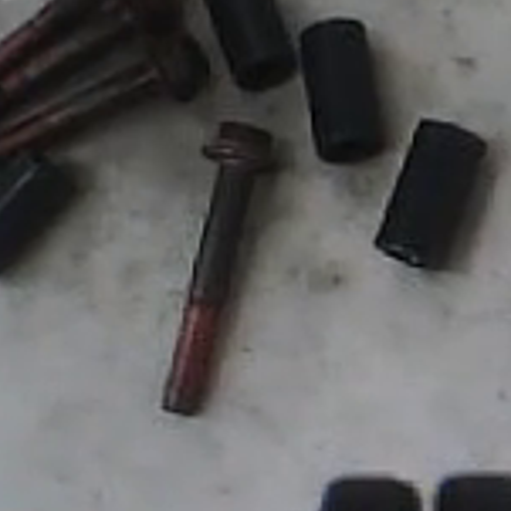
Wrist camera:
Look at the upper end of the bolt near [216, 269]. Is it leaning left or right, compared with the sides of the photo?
Right
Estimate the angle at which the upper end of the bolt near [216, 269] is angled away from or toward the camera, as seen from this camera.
Away by 5°
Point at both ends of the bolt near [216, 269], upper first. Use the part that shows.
[250, 126] and [181, 416]
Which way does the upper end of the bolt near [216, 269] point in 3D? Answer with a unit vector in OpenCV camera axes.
[0.22, -0.97, 0.09]
